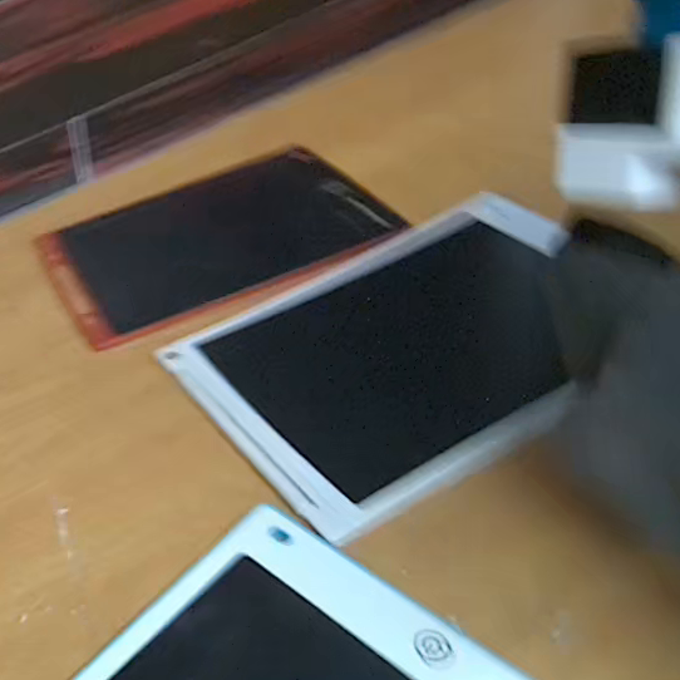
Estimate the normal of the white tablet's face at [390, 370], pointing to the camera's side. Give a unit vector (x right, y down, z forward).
[0.01, -0.77, -0.64]

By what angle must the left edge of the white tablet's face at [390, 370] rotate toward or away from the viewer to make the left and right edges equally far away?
Turn it 4 degrees away from the viewer

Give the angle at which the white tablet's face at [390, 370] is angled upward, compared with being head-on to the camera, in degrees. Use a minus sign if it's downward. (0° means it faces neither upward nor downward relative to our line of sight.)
48

